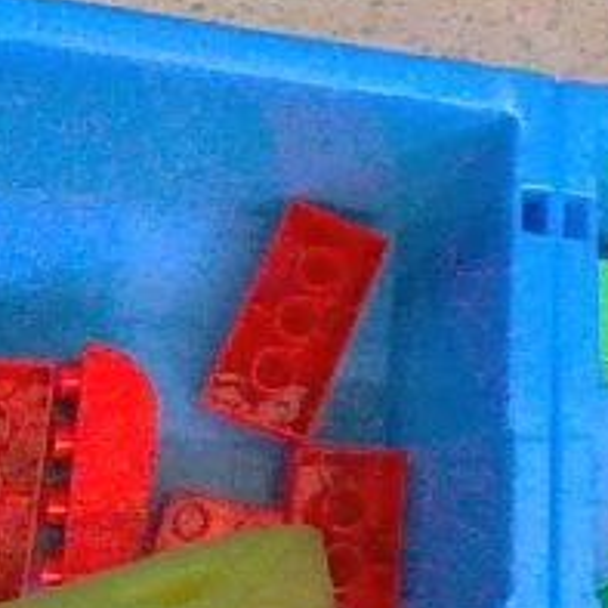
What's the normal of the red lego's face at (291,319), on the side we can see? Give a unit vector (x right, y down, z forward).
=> x=0.09, y=-0.08, z=-0.99
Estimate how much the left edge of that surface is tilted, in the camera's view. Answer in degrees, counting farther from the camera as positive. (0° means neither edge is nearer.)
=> -5
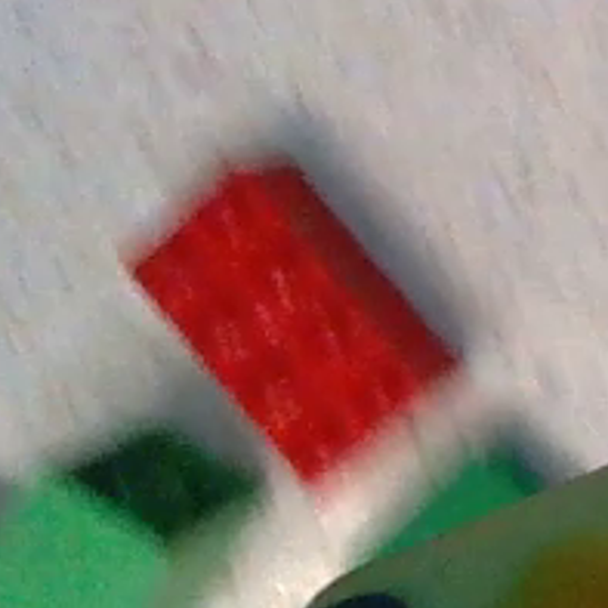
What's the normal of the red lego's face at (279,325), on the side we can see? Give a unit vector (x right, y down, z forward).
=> x=-0.51, y=0.15, z=-0.85
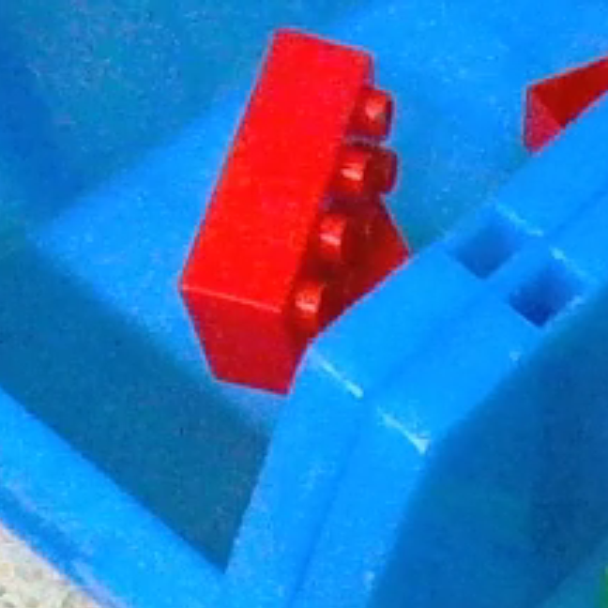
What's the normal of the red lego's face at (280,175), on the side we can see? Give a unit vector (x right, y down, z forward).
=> x=-0.11, y=-0.56, z=-0.82
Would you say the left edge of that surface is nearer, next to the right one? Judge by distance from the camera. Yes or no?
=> no
